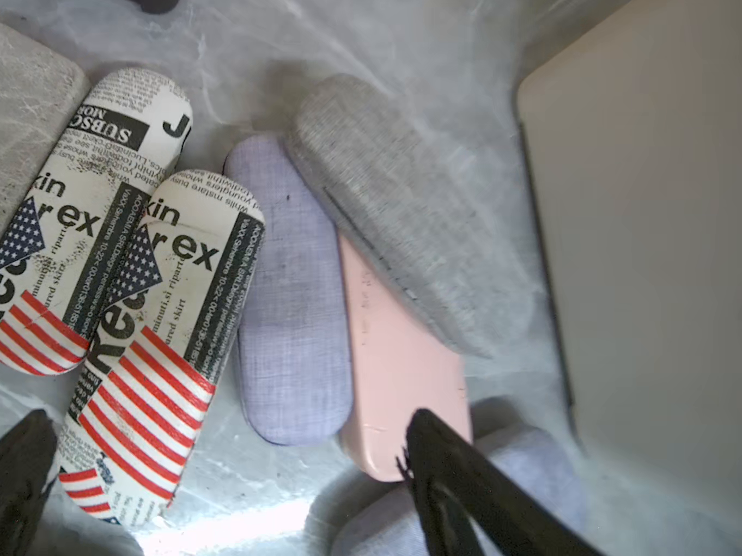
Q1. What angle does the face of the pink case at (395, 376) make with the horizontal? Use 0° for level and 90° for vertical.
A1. 1°

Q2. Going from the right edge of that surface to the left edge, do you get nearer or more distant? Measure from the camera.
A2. nearer

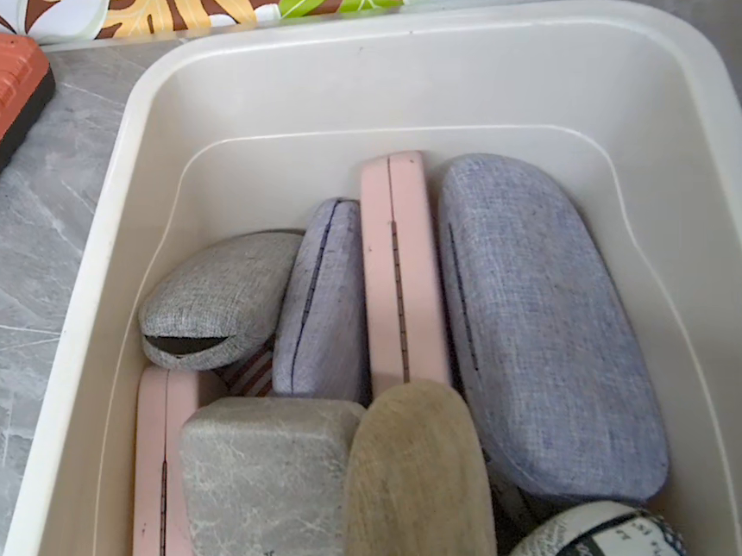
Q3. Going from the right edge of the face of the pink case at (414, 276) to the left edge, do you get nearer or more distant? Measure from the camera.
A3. more distant

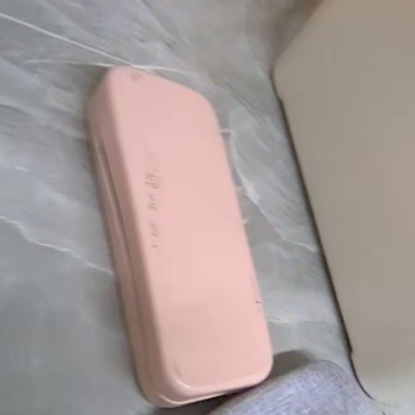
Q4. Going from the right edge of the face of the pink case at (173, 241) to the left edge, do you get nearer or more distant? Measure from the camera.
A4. nearer

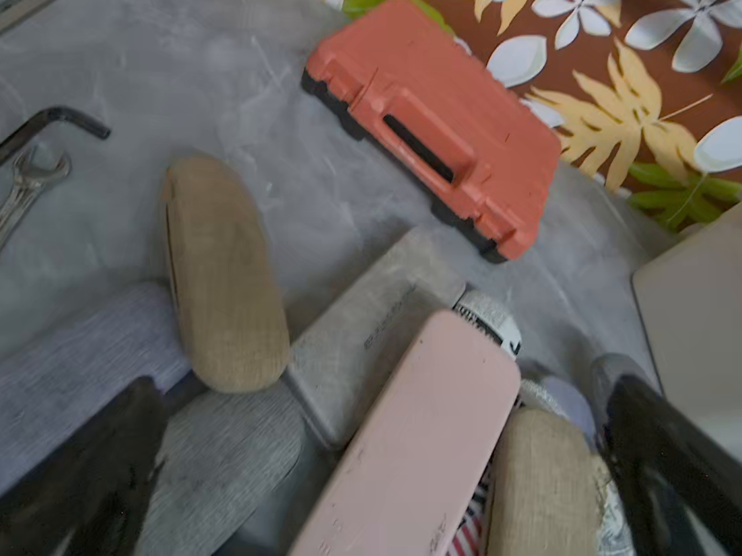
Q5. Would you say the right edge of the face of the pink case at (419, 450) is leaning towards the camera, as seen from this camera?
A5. no

